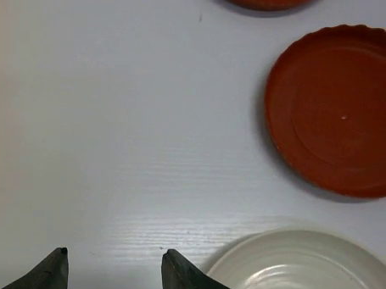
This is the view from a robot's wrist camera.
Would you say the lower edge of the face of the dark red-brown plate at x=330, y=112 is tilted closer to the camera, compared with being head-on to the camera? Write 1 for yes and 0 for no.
1
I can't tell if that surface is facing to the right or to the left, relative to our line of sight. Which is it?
right
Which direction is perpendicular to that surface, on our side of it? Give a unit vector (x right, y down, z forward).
x=0.20, y=-0.34, z=-0.92
